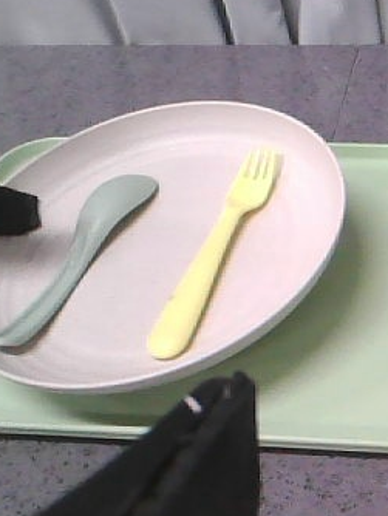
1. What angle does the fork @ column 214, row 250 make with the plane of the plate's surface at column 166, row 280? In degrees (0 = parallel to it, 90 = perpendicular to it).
3°.
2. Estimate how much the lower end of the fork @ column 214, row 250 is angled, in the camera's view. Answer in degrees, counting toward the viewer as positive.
41
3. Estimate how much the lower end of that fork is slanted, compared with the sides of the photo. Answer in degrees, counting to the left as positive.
28
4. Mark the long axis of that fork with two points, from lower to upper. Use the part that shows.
column 157, row 358 and column 268, row 147
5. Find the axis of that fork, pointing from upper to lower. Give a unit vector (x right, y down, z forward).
[-0.36, 0.70, -0.62]
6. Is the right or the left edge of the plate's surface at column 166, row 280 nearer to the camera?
The right edge.
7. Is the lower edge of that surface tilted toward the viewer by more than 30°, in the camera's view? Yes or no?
Yes.
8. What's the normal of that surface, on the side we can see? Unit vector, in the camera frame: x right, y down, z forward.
[-0.19, -0.74, -0.65]
